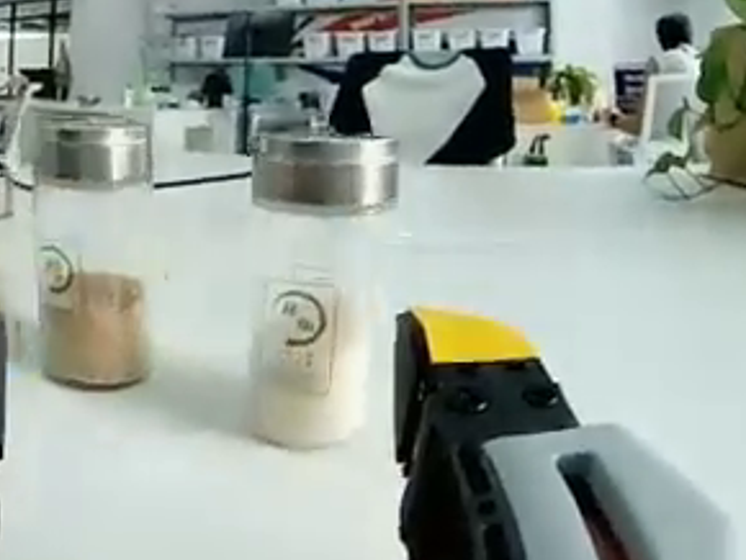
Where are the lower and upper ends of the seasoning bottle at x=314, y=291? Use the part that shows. x=305, y=446 and x=316, y=135
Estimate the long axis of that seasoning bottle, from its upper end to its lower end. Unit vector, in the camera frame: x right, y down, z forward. x=-0.03, y=0.94, z=0.35
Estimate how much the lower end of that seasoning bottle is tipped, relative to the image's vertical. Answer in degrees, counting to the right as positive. -2
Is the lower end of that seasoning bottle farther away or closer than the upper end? farther away
